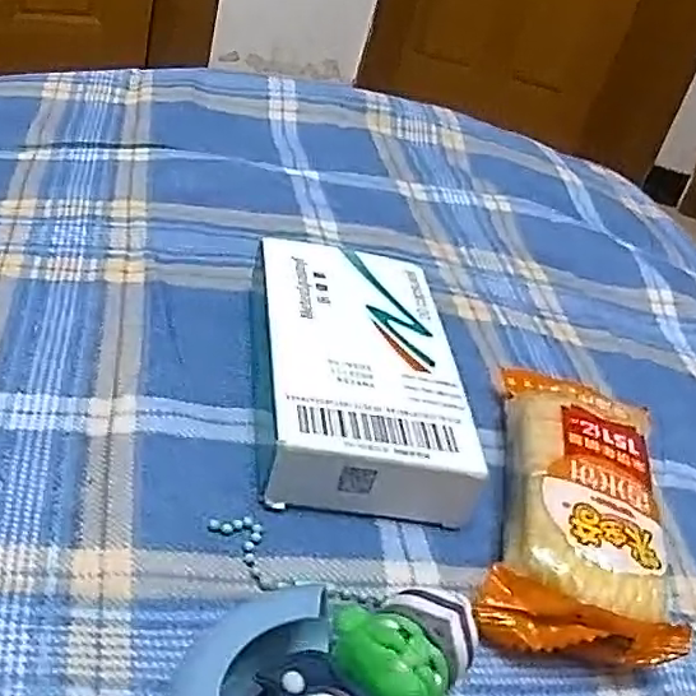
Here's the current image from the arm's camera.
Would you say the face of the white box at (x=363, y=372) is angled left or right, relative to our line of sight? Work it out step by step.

Normal (right, down, forward): (0.26, -0.78, -0.57)
Result: right

